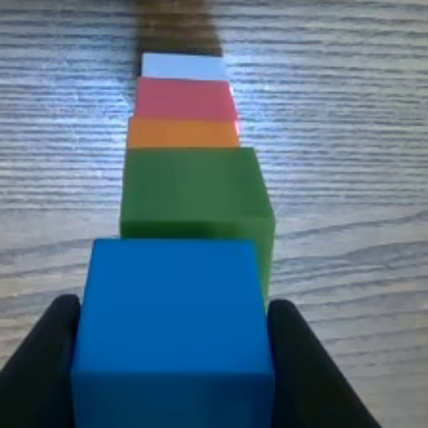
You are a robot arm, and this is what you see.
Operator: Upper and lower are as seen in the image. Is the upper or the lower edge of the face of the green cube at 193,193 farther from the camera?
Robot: Upper
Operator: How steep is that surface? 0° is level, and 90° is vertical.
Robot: 87 degrees
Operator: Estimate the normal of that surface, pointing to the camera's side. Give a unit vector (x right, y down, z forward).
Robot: [0.01, -0.81, -0.59]
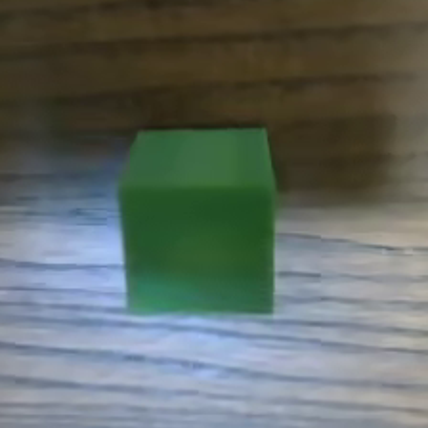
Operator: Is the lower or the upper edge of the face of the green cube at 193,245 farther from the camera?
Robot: Lower
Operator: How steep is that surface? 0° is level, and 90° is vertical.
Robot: 2 degrees
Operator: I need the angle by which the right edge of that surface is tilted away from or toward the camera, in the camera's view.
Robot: 2 degrees toward
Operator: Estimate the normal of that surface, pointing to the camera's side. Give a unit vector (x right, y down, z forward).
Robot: [0.00, 0.36, -0.93]
